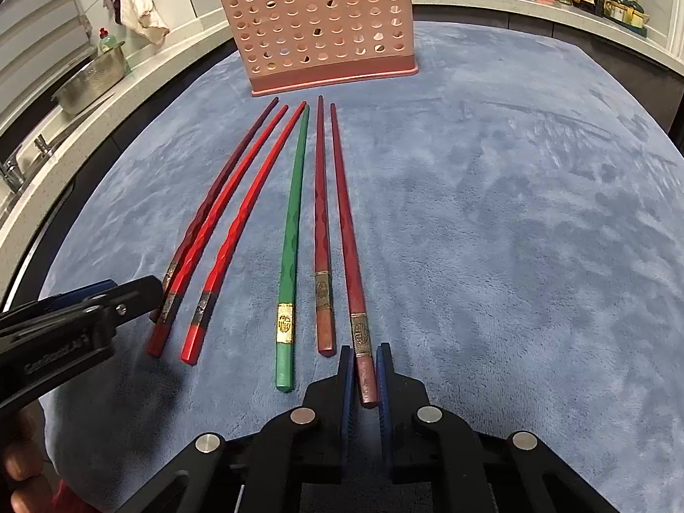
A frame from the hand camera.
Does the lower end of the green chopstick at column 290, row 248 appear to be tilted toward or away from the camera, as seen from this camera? toward the camera
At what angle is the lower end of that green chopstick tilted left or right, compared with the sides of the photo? left by 5 deg
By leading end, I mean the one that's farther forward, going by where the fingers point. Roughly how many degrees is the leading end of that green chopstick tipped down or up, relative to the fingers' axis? up by 43 deg
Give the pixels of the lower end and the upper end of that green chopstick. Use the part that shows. column 284, row 392 and column 307, row 106
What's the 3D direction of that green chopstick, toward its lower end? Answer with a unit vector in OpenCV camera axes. [0.04, 0.80, -0.60]
